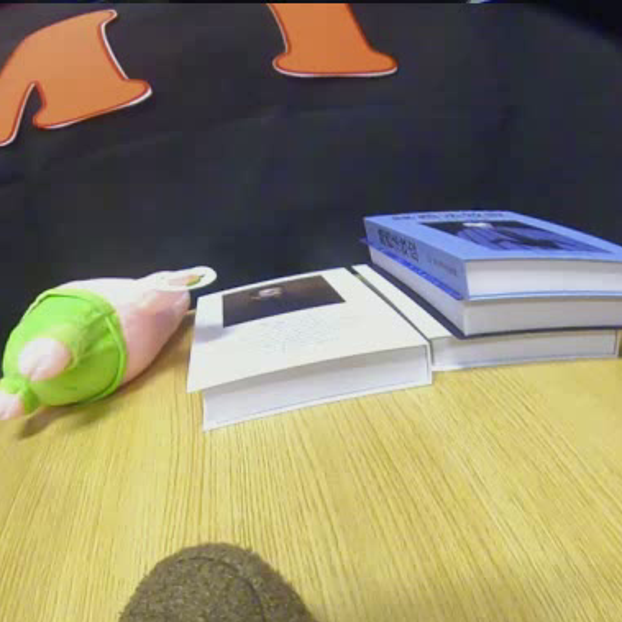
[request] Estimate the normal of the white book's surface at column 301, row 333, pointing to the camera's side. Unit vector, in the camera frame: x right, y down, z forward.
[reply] (-0.20, -0.92, -0.33)
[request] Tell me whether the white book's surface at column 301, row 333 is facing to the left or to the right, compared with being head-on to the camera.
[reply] Left.
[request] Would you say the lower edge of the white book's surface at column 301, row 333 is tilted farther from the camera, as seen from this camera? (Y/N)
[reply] N
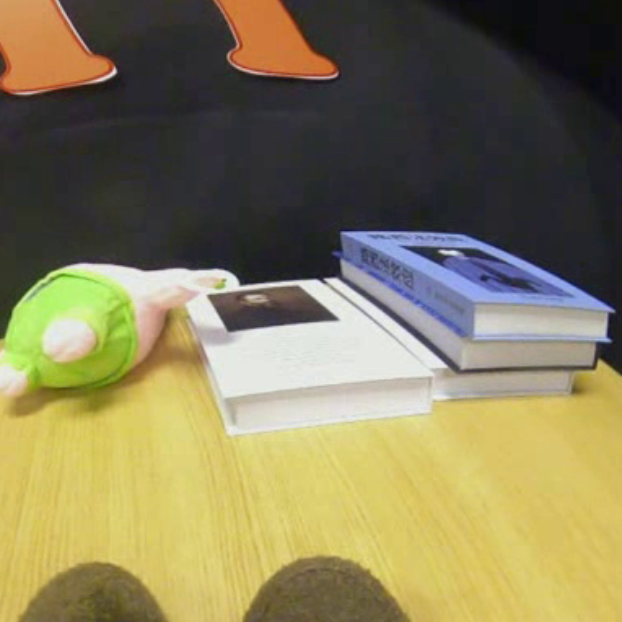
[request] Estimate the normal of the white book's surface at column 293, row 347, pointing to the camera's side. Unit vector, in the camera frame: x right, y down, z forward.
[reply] (-0.05, -0.93, -0.35)
